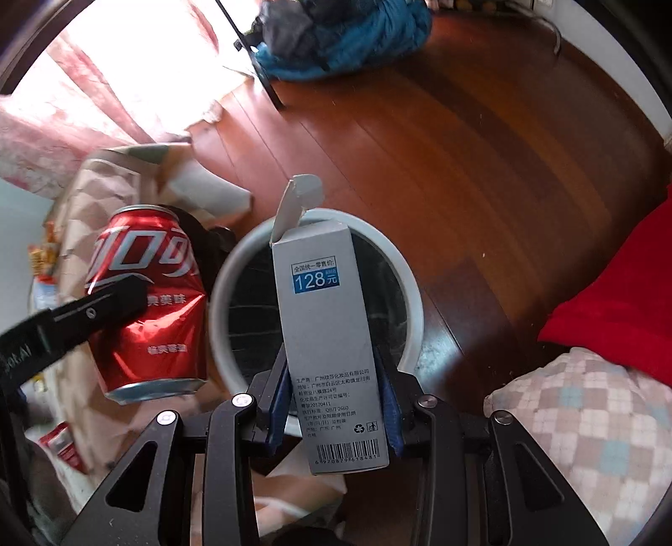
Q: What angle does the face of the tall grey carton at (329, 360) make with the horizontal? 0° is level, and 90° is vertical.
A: 7°.
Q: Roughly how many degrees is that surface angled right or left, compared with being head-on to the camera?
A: Left by 10°.
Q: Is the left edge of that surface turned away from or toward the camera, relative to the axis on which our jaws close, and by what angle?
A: Away from the camera by 9°.
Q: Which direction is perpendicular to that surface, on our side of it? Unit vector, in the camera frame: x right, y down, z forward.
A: [-0.14, -0.16, -0.98]
